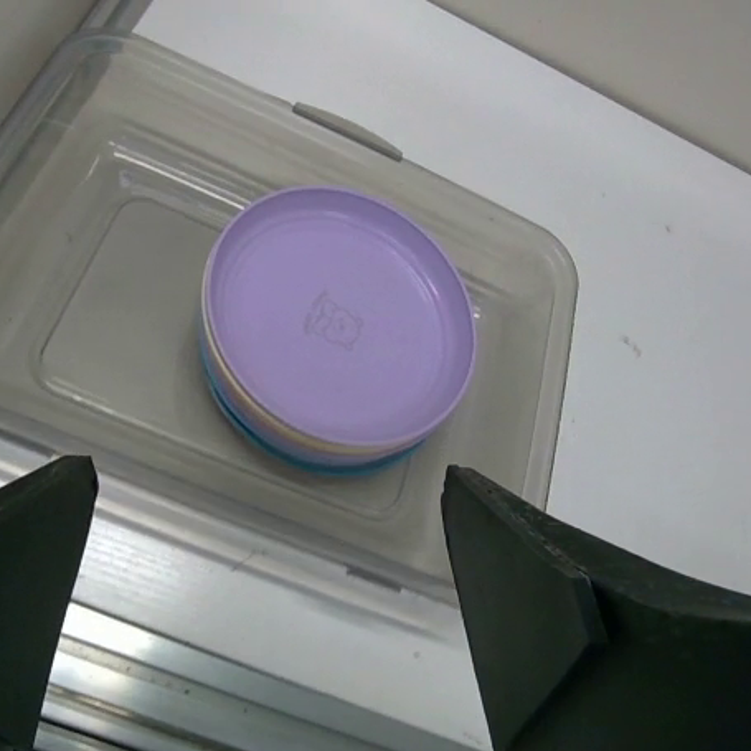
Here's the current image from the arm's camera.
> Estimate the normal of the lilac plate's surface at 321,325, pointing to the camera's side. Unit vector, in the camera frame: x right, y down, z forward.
[0.38, -0.45, -0.81]
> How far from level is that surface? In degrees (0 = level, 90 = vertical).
6 deg
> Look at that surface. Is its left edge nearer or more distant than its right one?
nearer
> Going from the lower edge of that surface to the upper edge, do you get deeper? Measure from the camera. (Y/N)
Y
